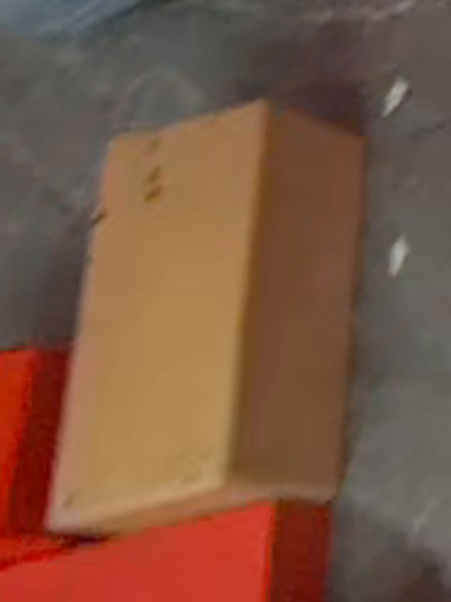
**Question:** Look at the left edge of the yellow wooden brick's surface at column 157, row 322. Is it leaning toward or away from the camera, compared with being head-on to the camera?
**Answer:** away

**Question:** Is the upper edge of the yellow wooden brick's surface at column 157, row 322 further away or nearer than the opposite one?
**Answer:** further away

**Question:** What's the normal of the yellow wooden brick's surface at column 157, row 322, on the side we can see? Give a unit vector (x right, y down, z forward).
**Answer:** [-0.60, -0.22, -0.77]

